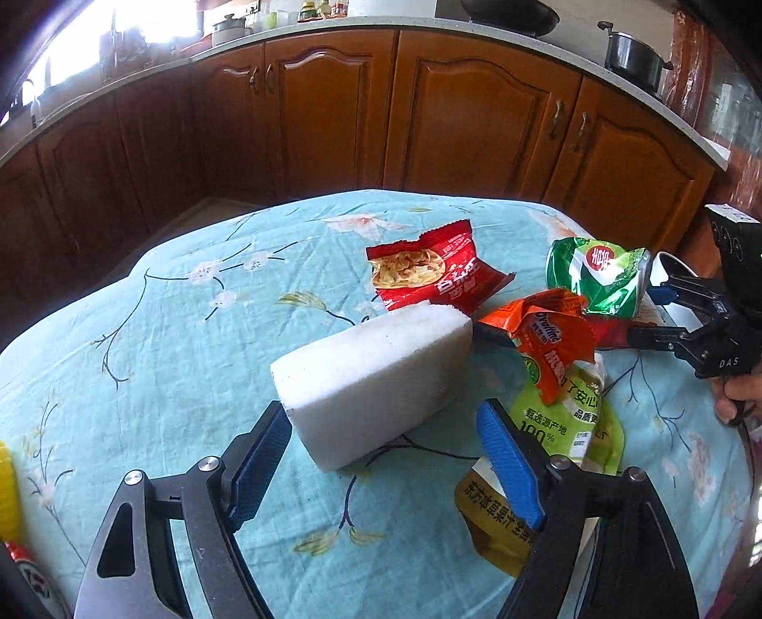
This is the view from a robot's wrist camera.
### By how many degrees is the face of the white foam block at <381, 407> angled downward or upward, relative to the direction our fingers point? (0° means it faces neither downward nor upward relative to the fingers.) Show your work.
Normal (right, down, forward): [0.54, 0.45, -0.71]
Fingers: [0.01, -0.23, 0.97]
Result: Down by 19°

